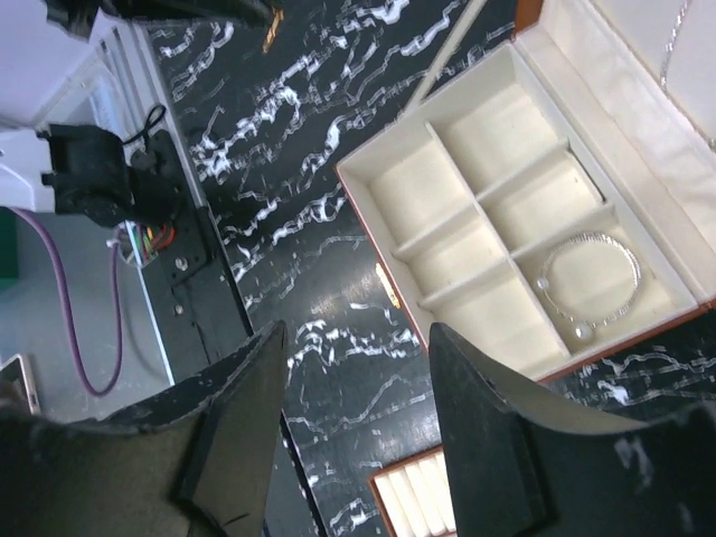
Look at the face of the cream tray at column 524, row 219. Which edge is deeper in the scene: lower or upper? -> the upper edge
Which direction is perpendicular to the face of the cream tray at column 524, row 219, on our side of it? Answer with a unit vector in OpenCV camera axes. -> x=-0.44, y=-0.11, z=-0.89
